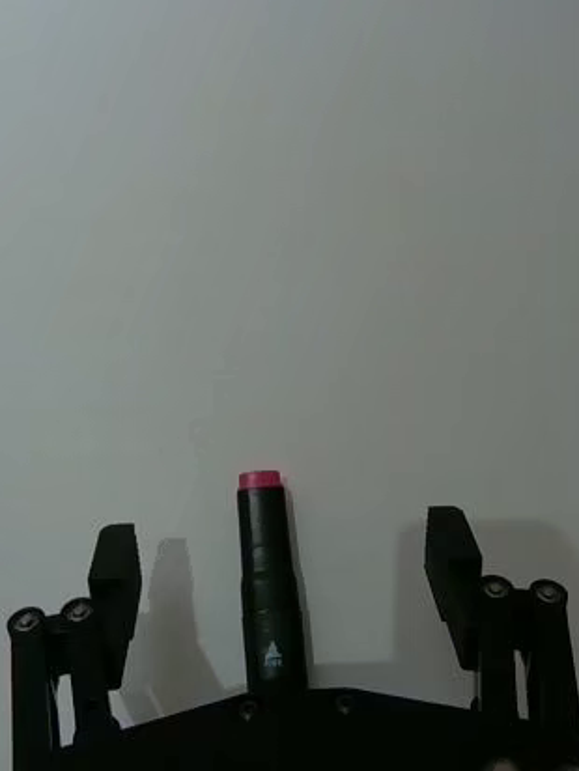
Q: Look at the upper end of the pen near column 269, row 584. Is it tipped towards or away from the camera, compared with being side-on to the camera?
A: Away from the camera
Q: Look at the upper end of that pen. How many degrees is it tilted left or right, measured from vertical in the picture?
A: 4 degrees left
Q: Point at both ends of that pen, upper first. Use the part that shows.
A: column 261, row 471 and column 279, row 708
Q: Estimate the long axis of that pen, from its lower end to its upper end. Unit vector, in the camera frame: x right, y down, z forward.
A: x=-0.09, y=-0.91, z=0.41
